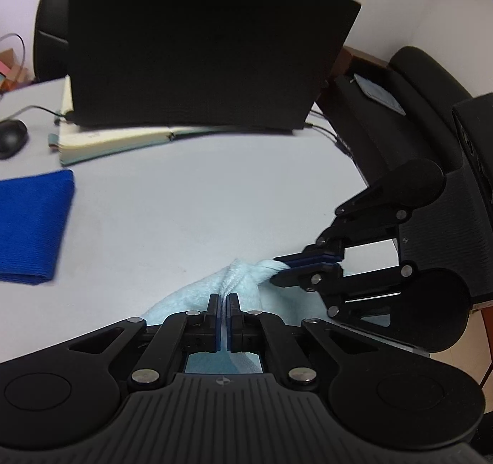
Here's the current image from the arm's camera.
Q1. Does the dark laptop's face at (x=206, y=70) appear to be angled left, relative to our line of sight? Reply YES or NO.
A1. NO

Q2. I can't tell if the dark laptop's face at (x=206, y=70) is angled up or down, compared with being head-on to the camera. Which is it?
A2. down

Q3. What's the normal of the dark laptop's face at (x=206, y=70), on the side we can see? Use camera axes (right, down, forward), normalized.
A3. x=0.27, y=0.85, z=-0.45

